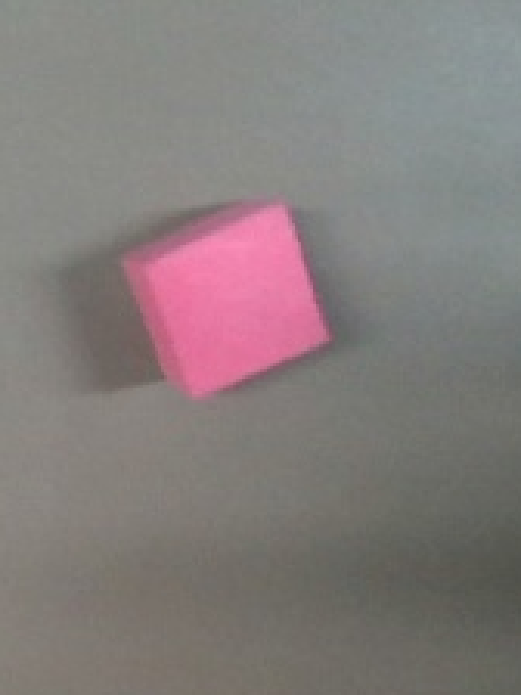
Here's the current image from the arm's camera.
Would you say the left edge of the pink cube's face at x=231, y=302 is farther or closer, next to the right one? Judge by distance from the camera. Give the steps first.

Normal (right, down, forward): (0.24, 0.12, -0.96)
Result: closer

